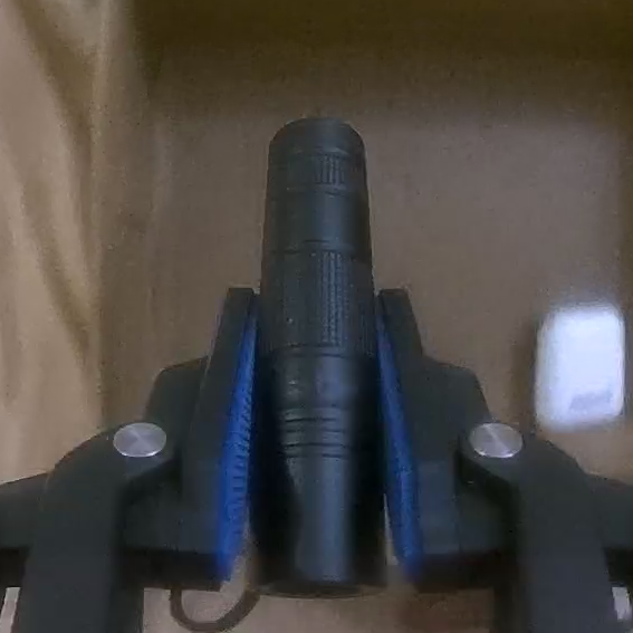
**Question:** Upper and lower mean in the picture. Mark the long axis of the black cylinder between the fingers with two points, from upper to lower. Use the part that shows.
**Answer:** (316,118) and (321,595)

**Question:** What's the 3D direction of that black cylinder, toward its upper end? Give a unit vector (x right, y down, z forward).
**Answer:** [-0.01, -0.91, 0.42]

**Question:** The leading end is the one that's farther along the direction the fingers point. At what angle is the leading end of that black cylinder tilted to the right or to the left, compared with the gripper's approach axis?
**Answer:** 0°

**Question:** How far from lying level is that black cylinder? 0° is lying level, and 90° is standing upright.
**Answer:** 20°

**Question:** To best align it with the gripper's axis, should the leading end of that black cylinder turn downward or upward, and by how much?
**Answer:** turn it 34° down

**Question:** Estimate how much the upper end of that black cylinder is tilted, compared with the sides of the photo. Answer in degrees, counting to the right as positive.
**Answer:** -1

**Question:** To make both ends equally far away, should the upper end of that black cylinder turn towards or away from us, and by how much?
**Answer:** turn it 25° towards us

